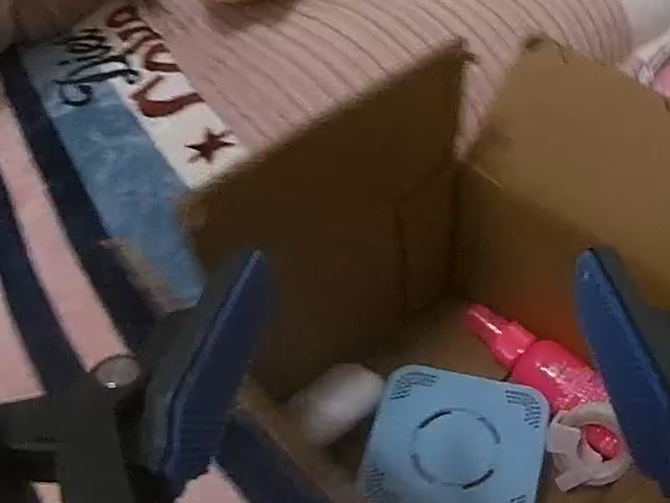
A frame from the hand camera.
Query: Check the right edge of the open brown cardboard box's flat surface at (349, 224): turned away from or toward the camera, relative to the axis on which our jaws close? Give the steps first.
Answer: Normal (right, down, forward): (0.61, 0.58, -0.54)
Line between the fingertips: (0.99, 0.02, -0.14)
Result: away
